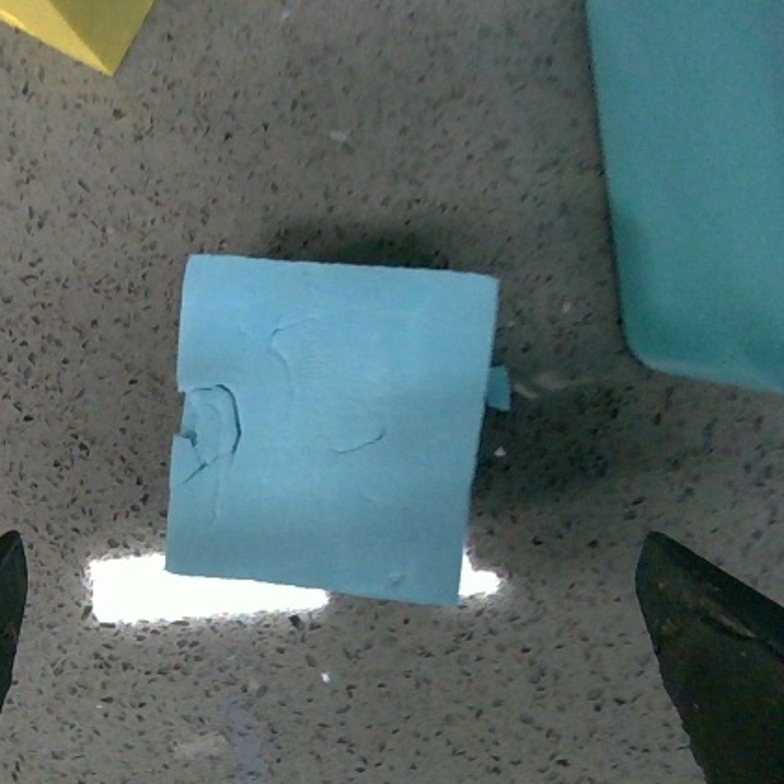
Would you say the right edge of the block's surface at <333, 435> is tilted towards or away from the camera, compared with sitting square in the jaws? Towards the camera.
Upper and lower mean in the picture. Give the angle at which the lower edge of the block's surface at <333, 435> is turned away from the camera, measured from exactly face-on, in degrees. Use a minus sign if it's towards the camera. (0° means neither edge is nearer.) 5
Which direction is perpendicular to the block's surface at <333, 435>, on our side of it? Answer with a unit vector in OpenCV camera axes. (0.04, 0.04, -1.00)
